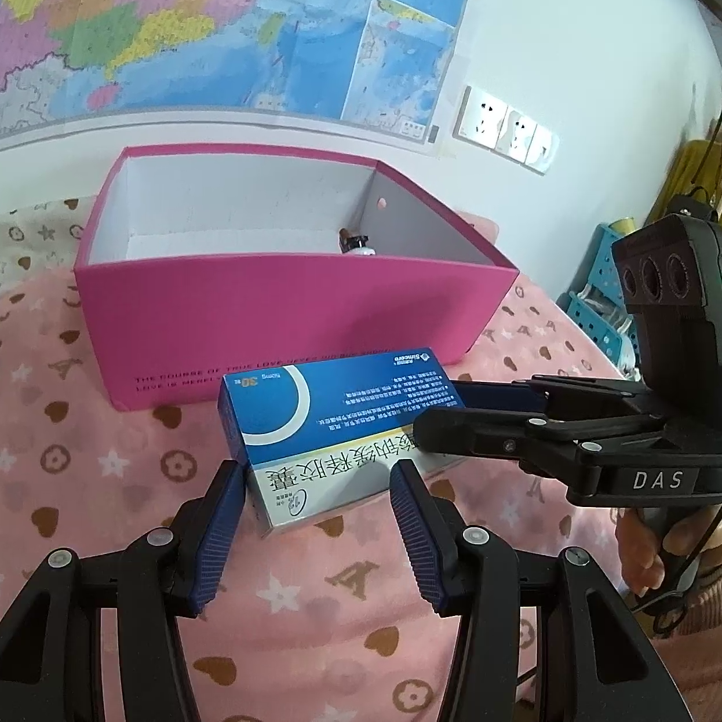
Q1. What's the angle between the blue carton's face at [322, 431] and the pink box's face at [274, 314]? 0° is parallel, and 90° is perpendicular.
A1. 82 deg

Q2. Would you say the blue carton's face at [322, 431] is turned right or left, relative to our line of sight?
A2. right

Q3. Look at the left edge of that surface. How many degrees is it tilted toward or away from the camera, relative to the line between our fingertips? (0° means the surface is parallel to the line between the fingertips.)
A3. toward the camera by 15 deg

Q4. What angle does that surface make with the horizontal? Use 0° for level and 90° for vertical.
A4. 10 deg

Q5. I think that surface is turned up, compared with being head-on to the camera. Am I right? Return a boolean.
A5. true

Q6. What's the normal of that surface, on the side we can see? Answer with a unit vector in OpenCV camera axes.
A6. x=0.37, y=-0.58, z=-0.73

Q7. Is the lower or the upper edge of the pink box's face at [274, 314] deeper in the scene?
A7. the lower edge

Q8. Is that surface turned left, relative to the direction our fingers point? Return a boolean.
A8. false

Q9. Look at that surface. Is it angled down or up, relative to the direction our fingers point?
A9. down

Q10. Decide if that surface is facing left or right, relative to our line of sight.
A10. right

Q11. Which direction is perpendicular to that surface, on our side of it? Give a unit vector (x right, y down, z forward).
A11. x=0.40, y=0.72, z=-0.57

